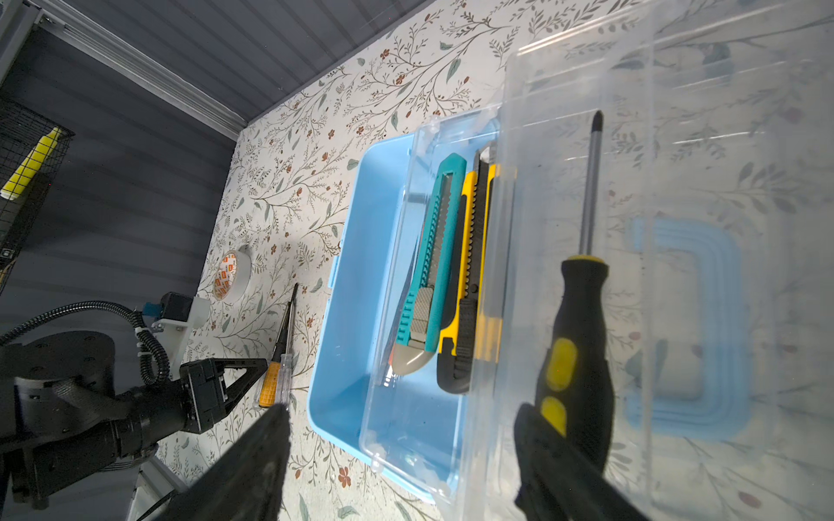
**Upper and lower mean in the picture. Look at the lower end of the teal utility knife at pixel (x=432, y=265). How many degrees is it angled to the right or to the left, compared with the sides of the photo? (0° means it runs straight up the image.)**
11° left

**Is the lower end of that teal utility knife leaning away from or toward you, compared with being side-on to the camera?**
toward

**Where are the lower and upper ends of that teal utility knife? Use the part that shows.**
(x=411, y=378) and (x=453, y=153)

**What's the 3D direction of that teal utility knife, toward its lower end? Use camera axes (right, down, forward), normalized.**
[-0.20, 0.95, -0.25]

